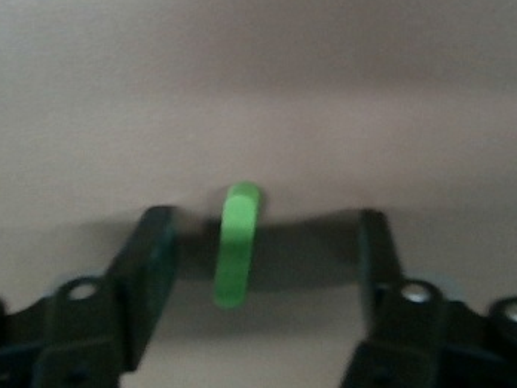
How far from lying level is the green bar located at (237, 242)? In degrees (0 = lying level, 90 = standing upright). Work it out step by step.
Ends: upper (245, 181); lower (228, 307)
Axis, lower to upper (right, down, forward): (0.12, -0.90, -0.42)
Up: (-0.05, 0.42, -0.91)
Result: 0°
